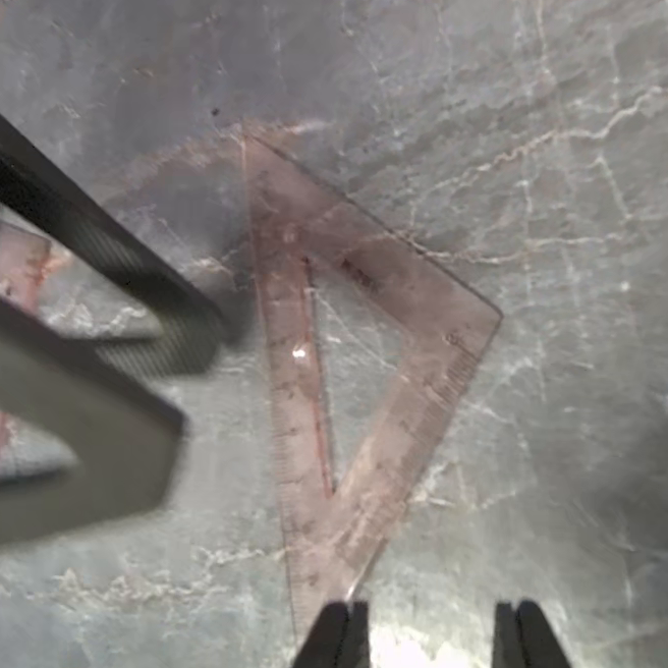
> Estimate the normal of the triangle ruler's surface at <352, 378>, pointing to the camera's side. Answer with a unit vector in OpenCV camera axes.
x=-0.62, y=-0.04, z=-0.78
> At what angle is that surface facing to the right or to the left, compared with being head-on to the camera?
37 deg left
